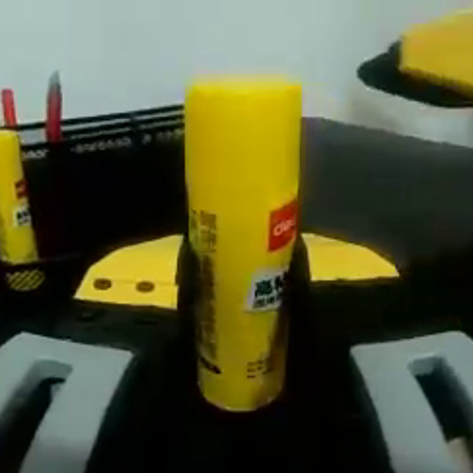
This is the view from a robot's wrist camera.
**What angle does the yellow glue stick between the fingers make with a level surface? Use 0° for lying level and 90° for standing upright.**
87 degrees

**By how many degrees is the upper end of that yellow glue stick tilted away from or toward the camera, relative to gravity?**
away from the camera by 1 degree

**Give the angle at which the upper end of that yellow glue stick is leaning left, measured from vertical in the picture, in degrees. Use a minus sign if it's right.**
0

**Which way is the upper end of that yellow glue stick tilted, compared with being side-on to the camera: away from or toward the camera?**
toward the camera

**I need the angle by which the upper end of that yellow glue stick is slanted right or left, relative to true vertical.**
right by 3 degrees

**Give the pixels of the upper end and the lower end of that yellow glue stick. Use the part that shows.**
(243, 78) and (241, 411)

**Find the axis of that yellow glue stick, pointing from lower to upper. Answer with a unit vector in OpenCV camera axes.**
x=0.00, y=-0.88, z=-0.47

